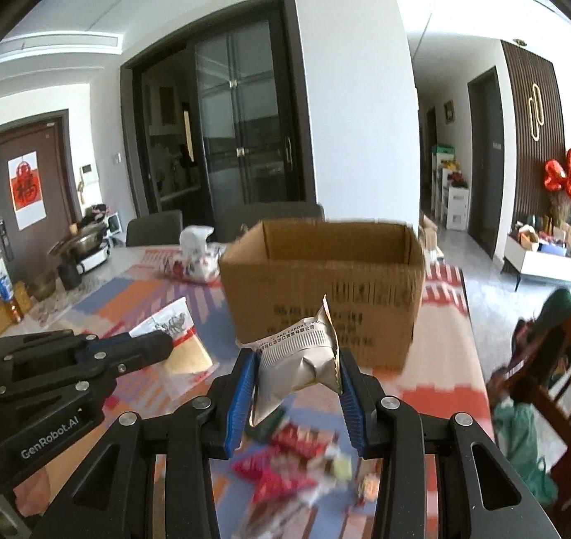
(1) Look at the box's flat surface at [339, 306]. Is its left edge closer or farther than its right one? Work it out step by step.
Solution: Normal (right, down, forward): x=-0.32, y=0.48, z=-0.82
Result: farther
